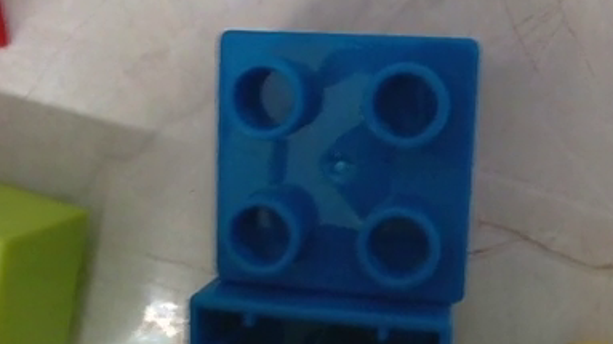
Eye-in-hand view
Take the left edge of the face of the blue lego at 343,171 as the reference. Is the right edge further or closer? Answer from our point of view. Closer
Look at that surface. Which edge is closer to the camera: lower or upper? Upper
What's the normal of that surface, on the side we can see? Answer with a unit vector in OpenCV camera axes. x=-0.26, y=0.15, z=-0.95
